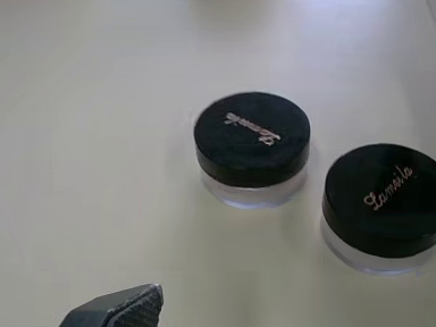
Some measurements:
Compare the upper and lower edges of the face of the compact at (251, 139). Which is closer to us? Lower
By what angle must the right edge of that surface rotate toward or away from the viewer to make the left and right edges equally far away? Turn it away from the viewer by 7°
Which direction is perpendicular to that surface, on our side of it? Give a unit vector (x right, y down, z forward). (-0.14, -0.68, -0.72)
